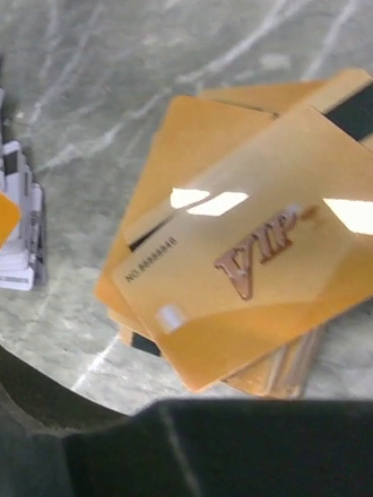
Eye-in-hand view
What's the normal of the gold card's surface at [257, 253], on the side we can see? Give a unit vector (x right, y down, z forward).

x=-0.49, y=-0.01, z=-0.87

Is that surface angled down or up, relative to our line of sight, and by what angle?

0 degrees.

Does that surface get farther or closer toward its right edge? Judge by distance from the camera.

Closer.

